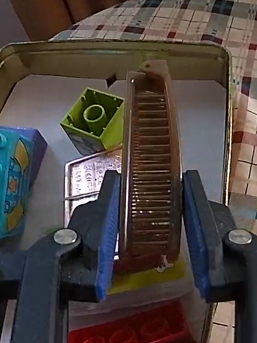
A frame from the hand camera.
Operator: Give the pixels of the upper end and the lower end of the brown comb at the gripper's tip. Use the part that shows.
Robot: (150,60) and (151,272)
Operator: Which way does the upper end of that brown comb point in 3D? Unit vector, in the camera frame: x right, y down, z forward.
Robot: (0.03, -0.94, 0.35)
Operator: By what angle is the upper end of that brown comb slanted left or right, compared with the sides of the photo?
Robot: 0 deg
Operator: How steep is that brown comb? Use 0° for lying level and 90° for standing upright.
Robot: 6 deg
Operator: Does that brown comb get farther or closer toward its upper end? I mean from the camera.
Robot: farther
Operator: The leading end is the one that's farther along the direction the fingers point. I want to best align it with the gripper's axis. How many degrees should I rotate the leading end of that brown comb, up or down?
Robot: turn it down by 41 deg
